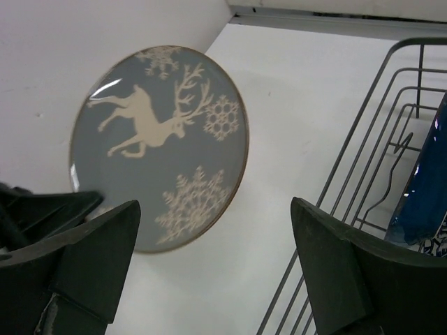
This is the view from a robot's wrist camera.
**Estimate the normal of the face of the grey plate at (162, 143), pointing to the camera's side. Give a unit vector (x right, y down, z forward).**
x=-0.51, y=-0.06, z=-0.86

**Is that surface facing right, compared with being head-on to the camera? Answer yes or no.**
no

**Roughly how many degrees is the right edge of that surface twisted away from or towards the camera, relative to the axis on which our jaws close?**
towards by 30 degrees

